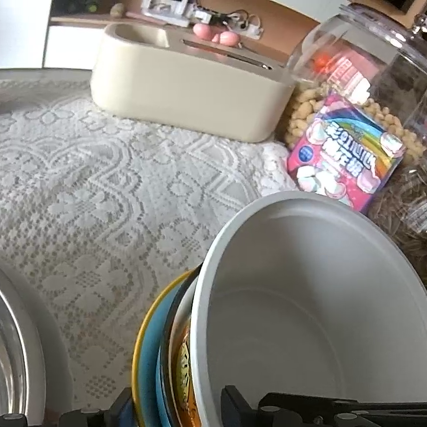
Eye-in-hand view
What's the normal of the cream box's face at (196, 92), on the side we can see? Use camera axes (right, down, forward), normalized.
[0.12, 0.71, -0.69]
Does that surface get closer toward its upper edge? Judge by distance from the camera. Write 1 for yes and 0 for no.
1
